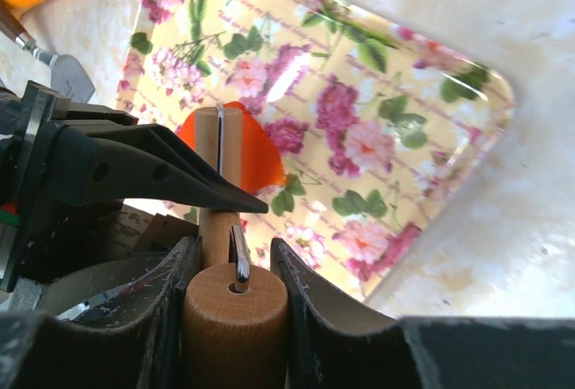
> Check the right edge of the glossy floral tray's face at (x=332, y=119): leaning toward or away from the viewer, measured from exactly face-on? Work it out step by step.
Normal (right, down, forward): x=-0.48, y=0.15, z=-0.87
Result: Toward
